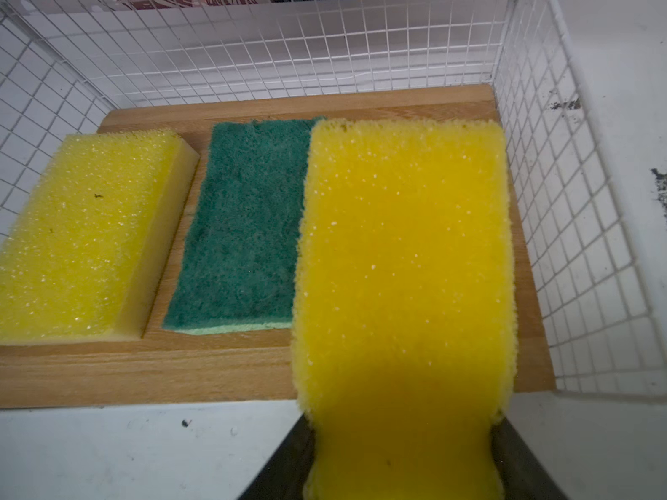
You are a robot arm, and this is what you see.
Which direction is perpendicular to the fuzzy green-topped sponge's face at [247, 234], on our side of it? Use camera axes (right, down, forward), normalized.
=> x=-0.28, y=-0.42, z=-0.86
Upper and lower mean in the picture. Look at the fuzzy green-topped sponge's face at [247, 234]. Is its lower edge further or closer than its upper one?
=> Closer.
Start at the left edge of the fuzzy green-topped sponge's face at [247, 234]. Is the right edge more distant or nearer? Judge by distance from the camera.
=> Nearer.
